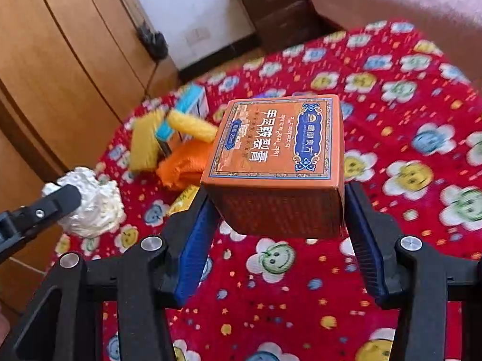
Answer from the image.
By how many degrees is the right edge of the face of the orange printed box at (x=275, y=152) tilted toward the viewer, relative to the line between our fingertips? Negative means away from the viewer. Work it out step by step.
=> Normal (right, down, forward): [-0.28, -0.51, -0.81]
Line between the fingertips: [0.99, 0.02, -0.14]
Result: 10
